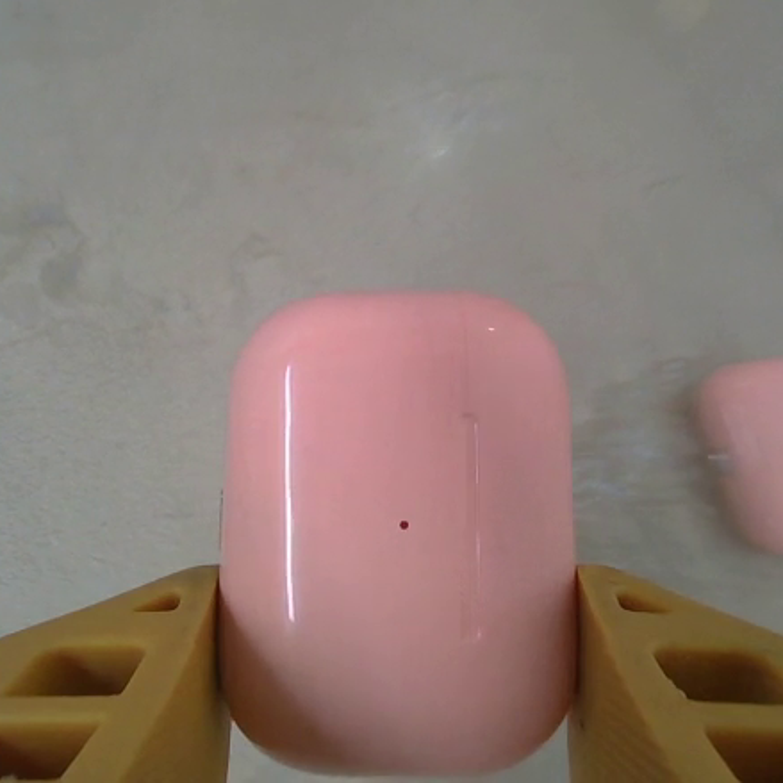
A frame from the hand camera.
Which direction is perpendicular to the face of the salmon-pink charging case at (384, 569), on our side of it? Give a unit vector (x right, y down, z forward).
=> (0.00, -0.19, -0.98)
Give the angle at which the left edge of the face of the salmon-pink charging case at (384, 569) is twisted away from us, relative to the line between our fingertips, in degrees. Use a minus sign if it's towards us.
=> -1
